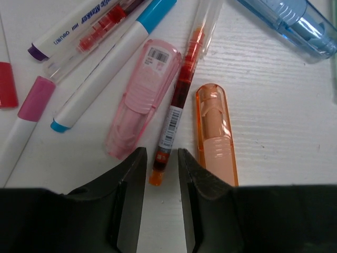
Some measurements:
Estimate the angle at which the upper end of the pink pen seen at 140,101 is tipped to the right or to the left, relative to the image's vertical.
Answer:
25° right
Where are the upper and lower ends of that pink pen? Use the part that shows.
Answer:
167,43 and 115,157
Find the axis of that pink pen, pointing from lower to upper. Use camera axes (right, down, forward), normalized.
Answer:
[0.43, -0.90, -0.04]
